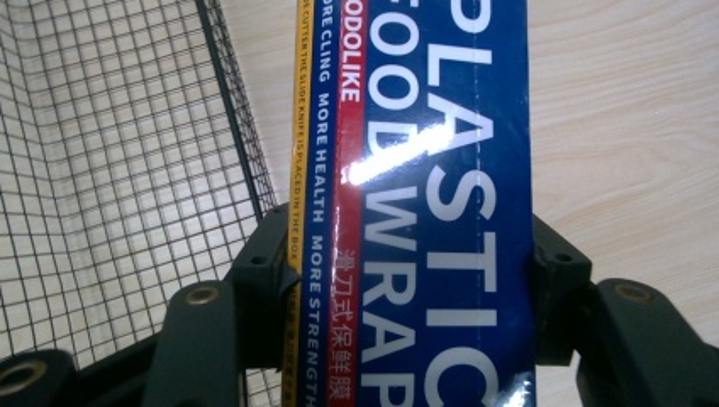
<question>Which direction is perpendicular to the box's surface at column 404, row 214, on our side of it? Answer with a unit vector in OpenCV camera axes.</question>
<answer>[0.10, -0.12, -0.99]</answer>
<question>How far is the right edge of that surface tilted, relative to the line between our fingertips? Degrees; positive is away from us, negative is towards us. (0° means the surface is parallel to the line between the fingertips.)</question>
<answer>6</answer>
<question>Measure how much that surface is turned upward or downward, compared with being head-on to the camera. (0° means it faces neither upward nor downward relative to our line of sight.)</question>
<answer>5 deg up.</answer>
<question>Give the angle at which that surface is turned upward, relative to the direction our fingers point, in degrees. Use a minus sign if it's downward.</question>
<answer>25</answer>
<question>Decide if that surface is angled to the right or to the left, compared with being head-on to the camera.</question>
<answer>Right.</answer>
